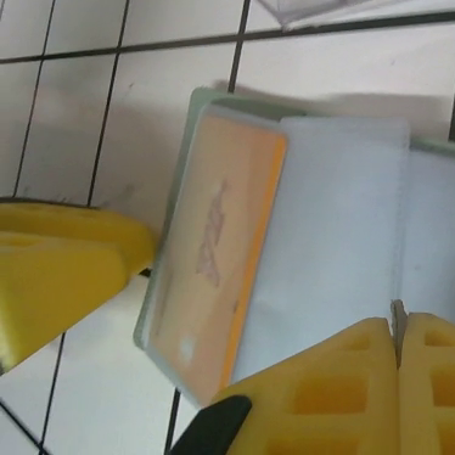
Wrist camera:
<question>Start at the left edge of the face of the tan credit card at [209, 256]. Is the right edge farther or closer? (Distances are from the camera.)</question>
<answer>Closer.</answer>
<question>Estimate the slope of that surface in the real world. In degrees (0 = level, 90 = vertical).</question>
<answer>5 degrees.</answer>
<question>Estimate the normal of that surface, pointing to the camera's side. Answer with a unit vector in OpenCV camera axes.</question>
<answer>(-0.84, -0.06, -0.53)</answer>
